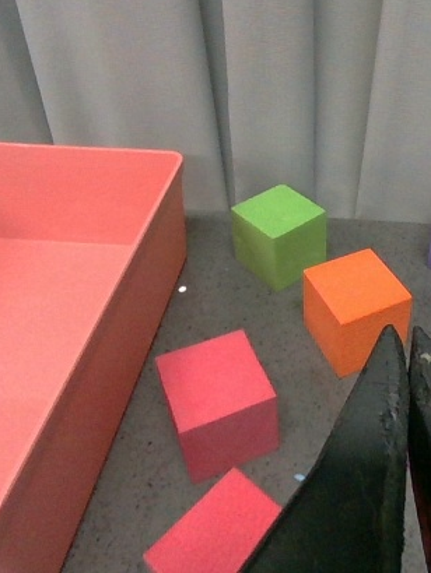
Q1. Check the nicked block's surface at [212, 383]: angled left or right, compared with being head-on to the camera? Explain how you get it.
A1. Normal (right, down, forward): [-0.11, -0.75, -0.66]
Result: Left

